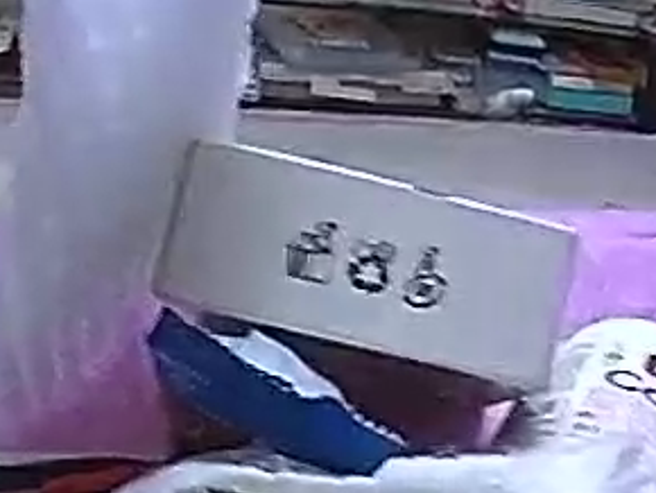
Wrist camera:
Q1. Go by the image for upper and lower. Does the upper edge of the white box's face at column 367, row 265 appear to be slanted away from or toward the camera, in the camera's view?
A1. Away

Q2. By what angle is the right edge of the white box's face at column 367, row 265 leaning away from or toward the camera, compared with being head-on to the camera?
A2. 8° away

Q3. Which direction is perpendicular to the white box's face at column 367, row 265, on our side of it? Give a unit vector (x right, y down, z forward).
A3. x=0.10, y=-0.17, z=-0.98

